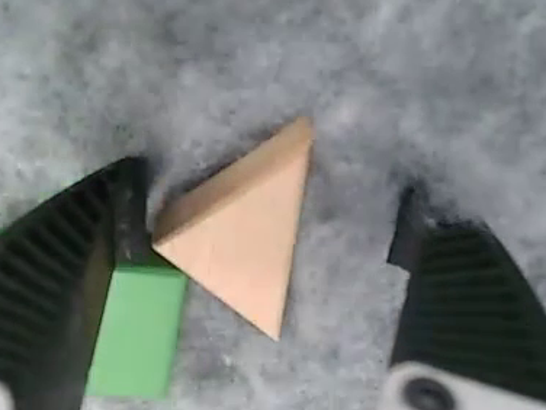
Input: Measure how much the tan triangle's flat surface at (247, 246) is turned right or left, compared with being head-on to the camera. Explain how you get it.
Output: Normal (right, down, forward): x=0.09, y=0.64, z=-0.76
Result: Right by 4°.
